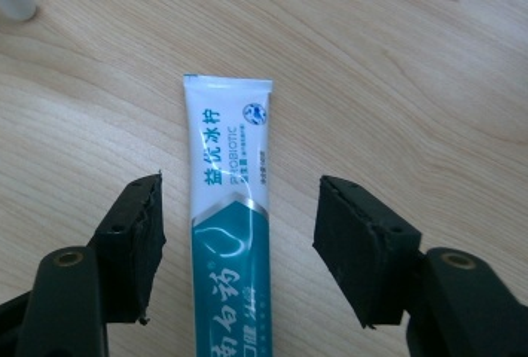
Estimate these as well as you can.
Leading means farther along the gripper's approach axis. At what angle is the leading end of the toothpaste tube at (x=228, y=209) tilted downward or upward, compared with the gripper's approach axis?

56° upward

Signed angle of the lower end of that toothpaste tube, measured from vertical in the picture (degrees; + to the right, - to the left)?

1

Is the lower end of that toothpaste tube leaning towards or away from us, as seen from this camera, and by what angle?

12° towards us

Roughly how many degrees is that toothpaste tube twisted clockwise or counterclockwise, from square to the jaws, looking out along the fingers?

0°

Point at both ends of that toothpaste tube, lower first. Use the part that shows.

(x=231, y=356) and (x=226, y=73)

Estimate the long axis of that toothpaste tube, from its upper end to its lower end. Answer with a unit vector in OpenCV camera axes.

[0.05, 0.96, -0.27]

